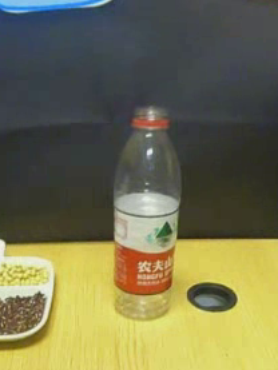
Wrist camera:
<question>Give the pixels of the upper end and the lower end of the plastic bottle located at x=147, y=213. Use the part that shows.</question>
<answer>x=153, y=107 and x=139, y=318</answer>
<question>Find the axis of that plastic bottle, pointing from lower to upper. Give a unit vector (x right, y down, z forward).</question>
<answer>x=0.05, y=-0.99, z=-0.15</answer>
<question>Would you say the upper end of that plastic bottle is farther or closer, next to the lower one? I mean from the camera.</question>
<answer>Closer.</answer>
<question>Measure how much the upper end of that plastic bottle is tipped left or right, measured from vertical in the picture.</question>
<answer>Right by 4 degrees.</answer>
